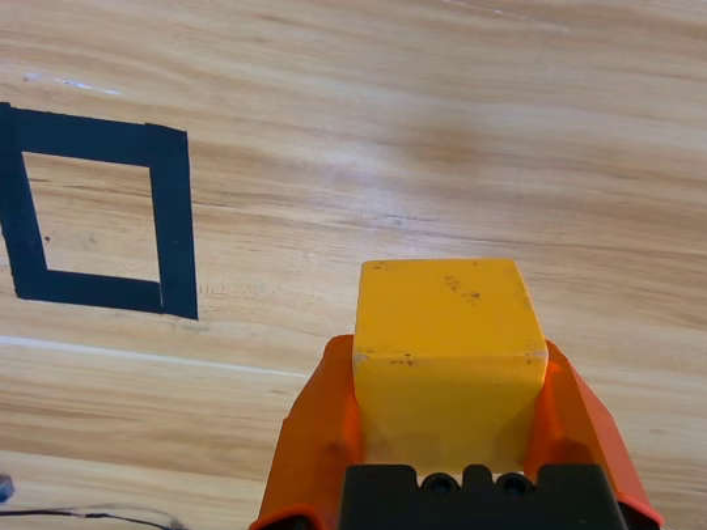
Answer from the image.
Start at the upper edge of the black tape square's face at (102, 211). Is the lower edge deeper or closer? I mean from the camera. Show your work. Normal (right, down, forward): x=-0.14, y=0.36, z=-0.92
Result: Deeper.
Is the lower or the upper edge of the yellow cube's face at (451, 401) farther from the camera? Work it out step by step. Normal (right, down, forward): x=-0.08, y=0.44, z=-0.90
Result: The lower edge.
